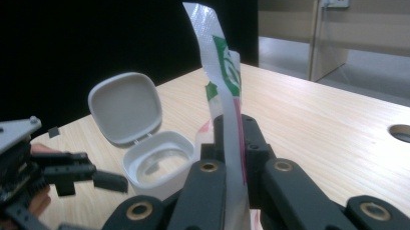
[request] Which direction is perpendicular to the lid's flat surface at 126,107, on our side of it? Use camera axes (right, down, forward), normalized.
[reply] [0.62, 0.30, -0.72]
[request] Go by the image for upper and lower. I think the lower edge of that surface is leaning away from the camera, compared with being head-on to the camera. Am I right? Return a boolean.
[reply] True
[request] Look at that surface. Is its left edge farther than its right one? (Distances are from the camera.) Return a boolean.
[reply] False
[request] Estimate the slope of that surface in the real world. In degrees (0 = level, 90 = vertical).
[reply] 88 degrees
